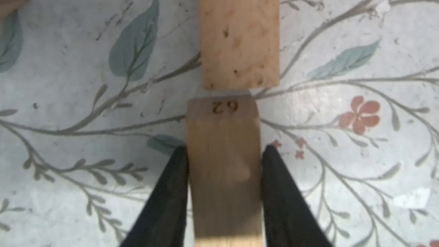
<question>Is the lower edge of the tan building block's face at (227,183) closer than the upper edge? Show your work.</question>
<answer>Normal (right, down, forward): x=0.00, y=0.47, z=-0.88
Result: no</answer>
